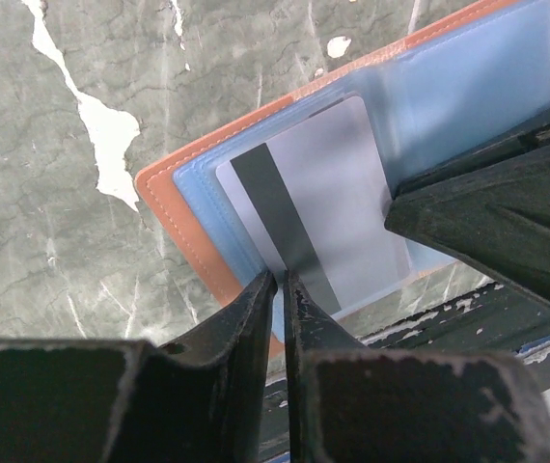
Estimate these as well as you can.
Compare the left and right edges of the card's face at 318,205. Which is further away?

Right.

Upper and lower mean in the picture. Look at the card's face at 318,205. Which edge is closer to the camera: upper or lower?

Upper.

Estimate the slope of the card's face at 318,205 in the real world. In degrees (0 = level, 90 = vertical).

3°.

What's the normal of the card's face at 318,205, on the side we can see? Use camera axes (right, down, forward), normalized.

(0.25, 0.46, -0.85)

